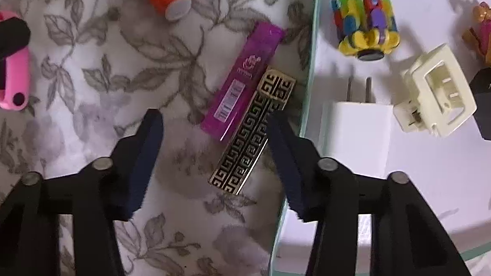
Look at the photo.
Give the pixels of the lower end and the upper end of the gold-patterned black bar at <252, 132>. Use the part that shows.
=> <223, 192> and <278, 71>
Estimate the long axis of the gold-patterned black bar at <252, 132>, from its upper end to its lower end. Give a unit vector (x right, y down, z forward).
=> (-0.40, 0.90, 0.15)
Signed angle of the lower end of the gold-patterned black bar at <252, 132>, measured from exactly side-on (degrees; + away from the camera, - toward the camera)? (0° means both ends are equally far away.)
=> 8
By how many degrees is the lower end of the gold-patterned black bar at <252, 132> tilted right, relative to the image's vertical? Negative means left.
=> -24
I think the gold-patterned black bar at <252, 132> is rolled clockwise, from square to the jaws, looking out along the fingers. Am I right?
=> Yep
